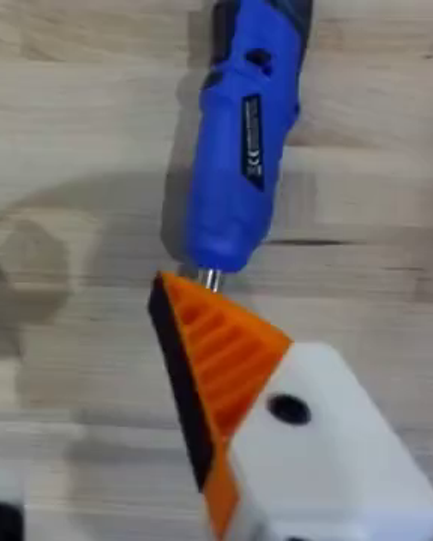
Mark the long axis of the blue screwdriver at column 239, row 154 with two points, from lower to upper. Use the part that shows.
column 216, row 291 and column 265, row 0
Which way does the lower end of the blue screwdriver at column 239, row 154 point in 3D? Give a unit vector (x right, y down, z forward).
(-0.16, 0.99, -0.05)
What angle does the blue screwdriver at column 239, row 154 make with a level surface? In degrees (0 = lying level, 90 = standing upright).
3 deg
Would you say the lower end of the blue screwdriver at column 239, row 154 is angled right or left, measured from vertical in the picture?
Left
